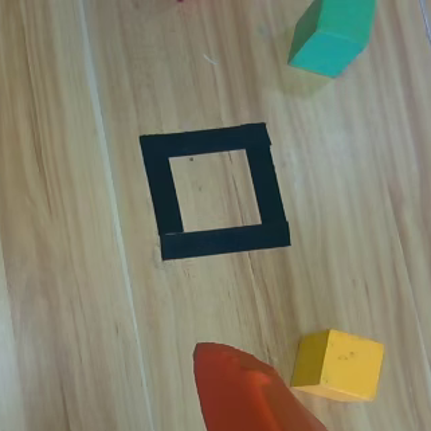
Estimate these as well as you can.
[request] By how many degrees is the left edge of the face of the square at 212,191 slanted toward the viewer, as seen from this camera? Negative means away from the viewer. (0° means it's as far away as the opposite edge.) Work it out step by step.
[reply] Normal (right, down, forward): (0.35, -0.33, -0.87)
Result: 22
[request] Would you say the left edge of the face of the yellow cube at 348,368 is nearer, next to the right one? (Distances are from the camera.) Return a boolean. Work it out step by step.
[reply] Normal (right, down, forward): (0.35, -0.33, -0.88)
Result: true
